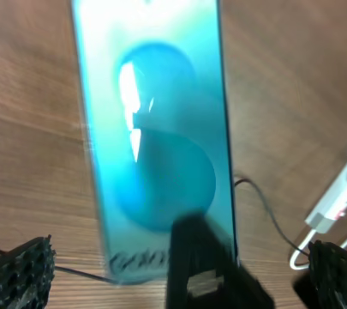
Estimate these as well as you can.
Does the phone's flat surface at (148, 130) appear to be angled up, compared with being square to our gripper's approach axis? yes
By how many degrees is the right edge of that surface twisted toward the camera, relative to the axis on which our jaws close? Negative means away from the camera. -4
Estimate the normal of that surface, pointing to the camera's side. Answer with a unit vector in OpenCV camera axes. [0.03, 0.12, -0.99]
